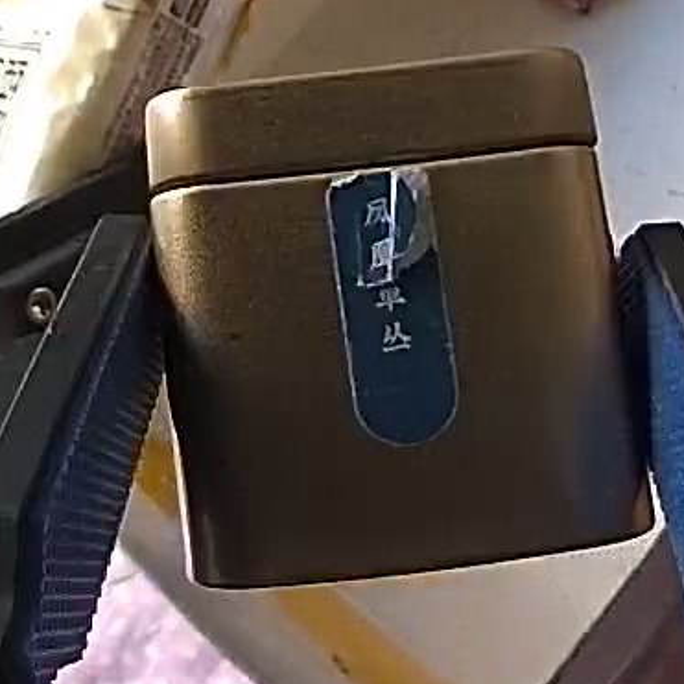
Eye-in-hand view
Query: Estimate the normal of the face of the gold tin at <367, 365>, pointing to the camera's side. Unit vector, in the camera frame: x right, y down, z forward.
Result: (-0.06, 0.08, -1.00)
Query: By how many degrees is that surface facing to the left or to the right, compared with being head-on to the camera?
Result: left by 2 degrees
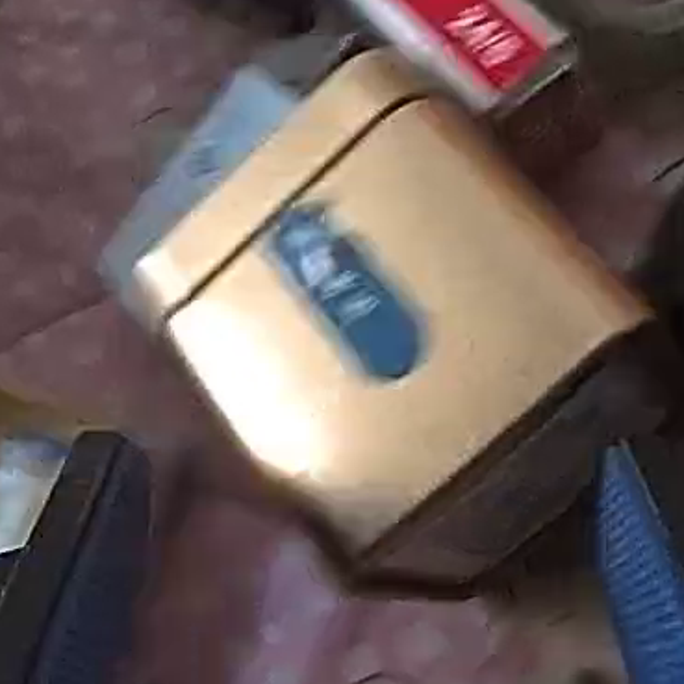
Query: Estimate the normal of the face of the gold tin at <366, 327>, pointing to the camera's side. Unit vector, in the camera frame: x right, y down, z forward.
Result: (-0.42, -0.23, -0.88)
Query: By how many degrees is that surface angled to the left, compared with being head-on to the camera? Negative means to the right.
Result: 24
